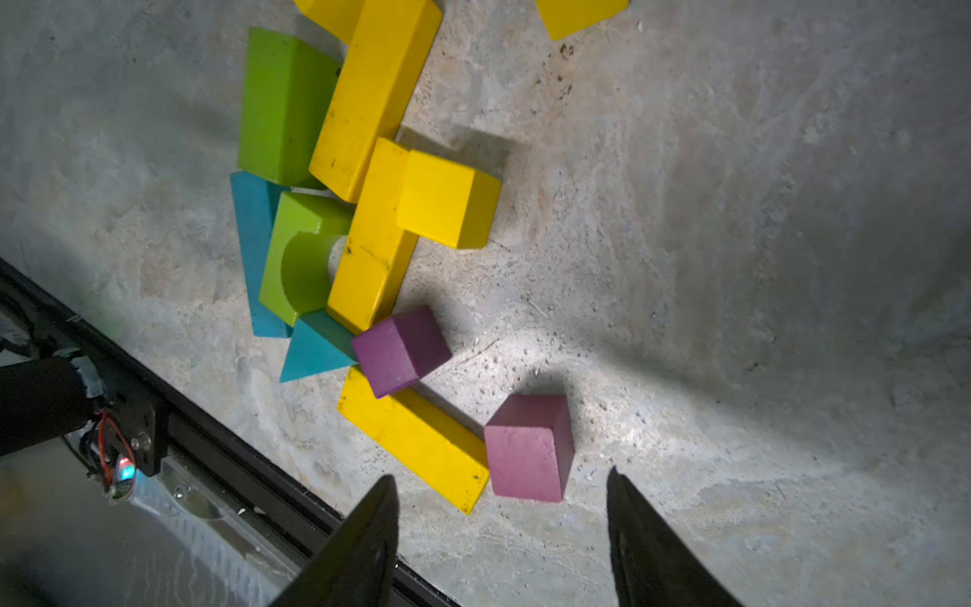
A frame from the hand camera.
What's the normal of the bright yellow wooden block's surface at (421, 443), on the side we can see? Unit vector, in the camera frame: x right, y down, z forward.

x=-0.35, y=0.16, z=-0.92

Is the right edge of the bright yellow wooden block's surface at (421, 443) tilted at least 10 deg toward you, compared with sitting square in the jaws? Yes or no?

Yes.

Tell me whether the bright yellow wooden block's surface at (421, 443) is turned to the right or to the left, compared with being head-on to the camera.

To the left.

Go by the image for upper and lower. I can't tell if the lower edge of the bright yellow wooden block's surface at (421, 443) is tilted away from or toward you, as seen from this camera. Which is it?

Away from me.

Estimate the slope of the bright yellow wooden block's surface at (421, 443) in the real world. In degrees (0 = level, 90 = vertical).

1 deg.

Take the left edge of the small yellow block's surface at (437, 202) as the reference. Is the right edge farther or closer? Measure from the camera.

Closer.

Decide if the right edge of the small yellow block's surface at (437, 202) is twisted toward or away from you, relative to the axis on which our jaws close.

Toward me.

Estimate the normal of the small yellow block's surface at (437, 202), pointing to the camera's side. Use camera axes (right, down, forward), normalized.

x=-0.32, y=0.20, z=-0.93

